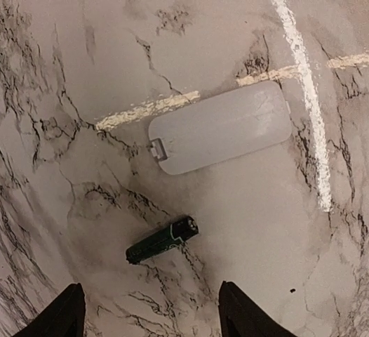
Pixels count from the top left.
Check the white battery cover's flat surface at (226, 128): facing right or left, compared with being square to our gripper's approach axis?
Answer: Left.
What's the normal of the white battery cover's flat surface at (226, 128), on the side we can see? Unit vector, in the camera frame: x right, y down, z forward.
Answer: x=-0.03, y=0.28, z=-0.96
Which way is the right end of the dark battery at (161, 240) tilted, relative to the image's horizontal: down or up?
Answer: Up.
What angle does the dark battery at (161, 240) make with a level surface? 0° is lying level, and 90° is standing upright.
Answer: 1°.
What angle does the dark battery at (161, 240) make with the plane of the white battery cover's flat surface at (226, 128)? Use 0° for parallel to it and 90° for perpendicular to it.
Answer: 4°.
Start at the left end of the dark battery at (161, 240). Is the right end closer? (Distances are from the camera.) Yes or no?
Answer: Yes.
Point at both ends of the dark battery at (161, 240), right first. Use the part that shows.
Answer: (195, 222) and (126, 258)
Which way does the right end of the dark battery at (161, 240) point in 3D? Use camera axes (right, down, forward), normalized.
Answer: x=0.80, y=-0.54, z=-0.26
